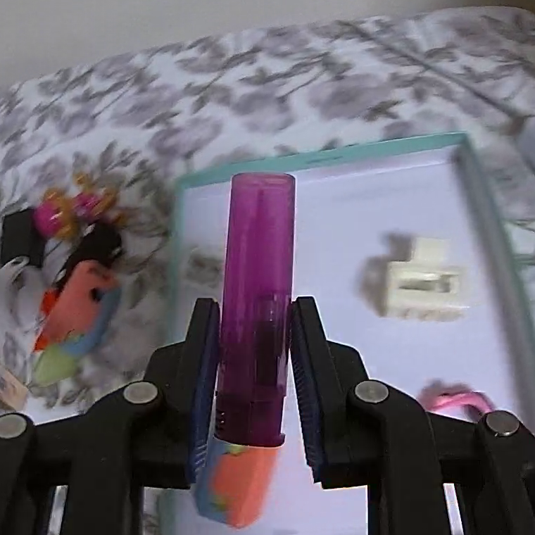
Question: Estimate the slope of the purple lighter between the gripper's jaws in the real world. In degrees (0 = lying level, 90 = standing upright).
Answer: 21 degrees.

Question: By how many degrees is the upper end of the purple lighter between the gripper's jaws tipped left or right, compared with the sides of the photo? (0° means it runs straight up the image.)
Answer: Right by 4 degrees.

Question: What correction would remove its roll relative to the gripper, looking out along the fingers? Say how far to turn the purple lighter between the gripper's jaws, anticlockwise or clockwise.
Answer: Turn it anticlockwise by 4 degrees.

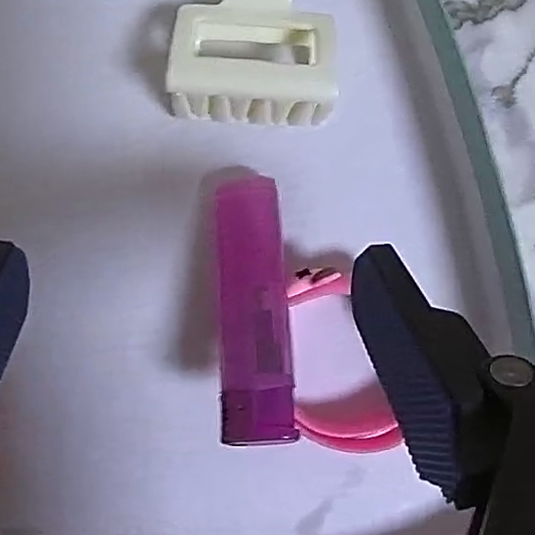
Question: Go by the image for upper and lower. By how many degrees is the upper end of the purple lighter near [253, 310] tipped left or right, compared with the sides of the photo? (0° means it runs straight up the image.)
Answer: Left by 3 degrees.

